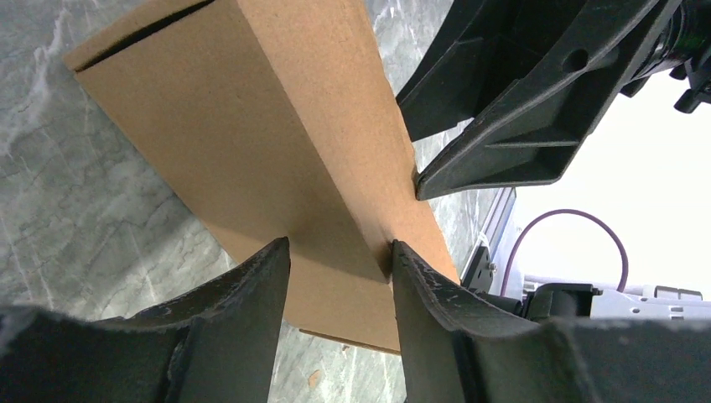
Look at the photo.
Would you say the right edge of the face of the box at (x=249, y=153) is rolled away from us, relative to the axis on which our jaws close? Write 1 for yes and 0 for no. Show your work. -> Normal (right, down, forward): (-0.38, 0.68, -0.63)
Line between the fingertips: (1.00, 0.01, 0.00)
Result: 0
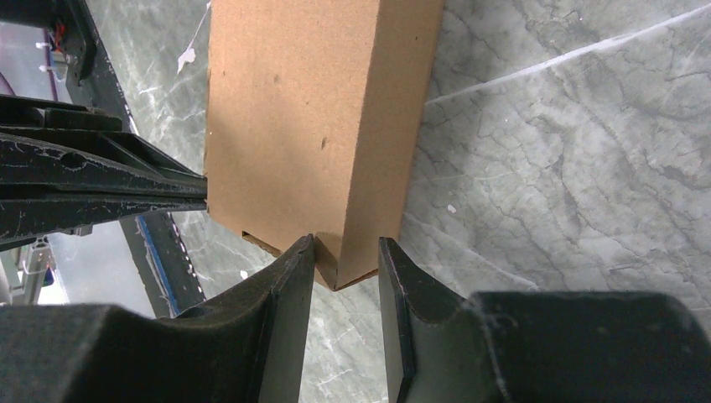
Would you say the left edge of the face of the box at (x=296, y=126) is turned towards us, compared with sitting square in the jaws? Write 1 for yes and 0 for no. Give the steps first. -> Normal (right, down, forward): (-0.61, 0.16, -0.78)
Line between the fingertips: (1.00, 0.00, -0.02)
Result: 0
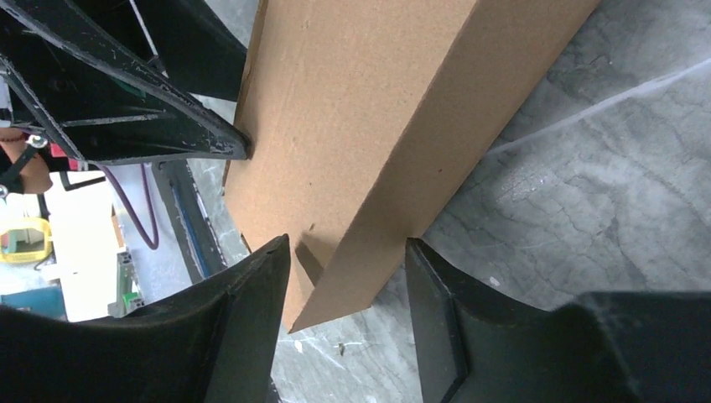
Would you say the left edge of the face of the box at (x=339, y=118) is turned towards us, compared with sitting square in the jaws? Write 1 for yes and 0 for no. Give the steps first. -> Normal (right, down, forward): (-0.76, 0.12, -0.64)
Line between the fingertips: (1.00, 0.00, -0.02)
Result: 0
